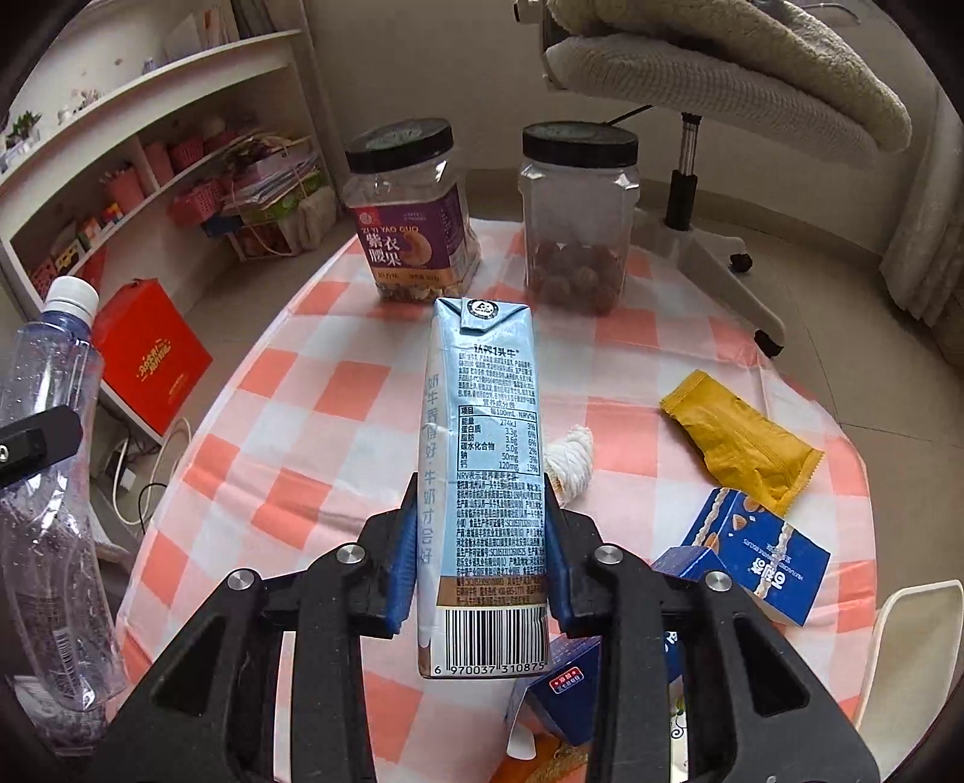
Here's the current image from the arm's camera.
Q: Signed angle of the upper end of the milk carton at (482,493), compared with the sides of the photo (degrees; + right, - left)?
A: 0
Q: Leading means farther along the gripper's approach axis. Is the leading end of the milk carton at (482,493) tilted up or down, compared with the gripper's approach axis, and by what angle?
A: Up by 48 deg.
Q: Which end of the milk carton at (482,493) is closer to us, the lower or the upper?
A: The lower end.
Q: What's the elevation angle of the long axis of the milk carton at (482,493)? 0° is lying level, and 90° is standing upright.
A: 9 deg.
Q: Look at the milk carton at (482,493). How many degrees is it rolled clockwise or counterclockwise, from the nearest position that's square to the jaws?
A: Counterclockwise by 1 deg.
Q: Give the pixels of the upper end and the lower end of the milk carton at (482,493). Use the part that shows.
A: (481,297) and (483,686)
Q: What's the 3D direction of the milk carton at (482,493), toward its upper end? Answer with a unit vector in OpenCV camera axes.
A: x=-0.01, y=-0.89, z=0.46
